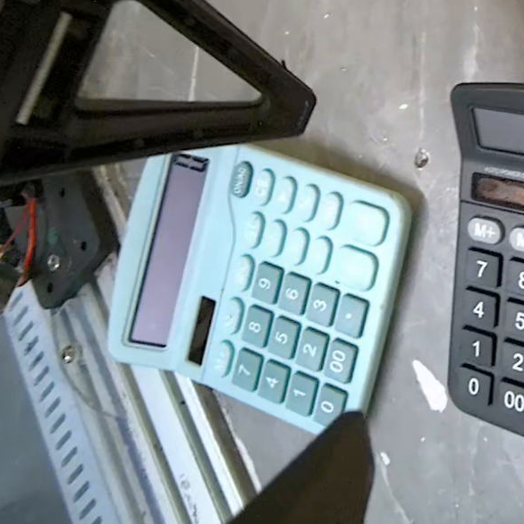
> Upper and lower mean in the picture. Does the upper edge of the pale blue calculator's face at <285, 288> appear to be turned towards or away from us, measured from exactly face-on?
towards
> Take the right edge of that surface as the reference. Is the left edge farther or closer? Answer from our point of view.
farther
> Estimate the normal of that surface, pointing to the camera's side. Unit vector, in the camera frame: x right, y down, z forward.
x=-0.67, y=0.13, z=-0.73
